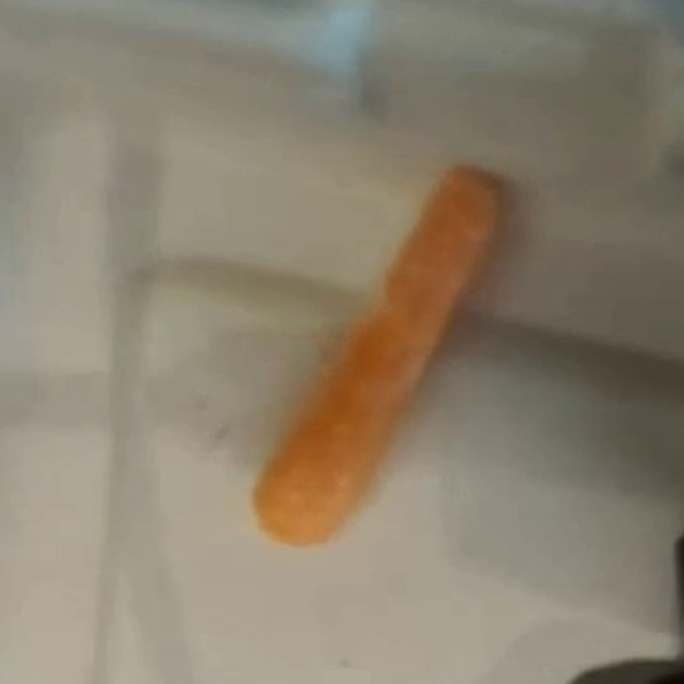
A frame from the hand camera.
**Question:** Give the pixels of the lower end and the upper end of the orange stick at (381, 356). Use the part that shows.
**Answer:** (281, 542) and (481, 171)

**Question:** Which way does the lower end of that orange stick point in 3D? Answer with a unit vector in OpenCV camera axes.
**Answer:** x=-0.45, y=0.85, z=0.28

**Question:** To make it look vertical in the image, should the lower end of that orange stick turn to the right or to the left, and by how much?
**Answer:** turn it to the right by 28°

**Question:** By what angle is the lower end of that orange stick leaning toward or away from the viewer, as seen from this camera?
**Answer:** away from the viewer by 17°

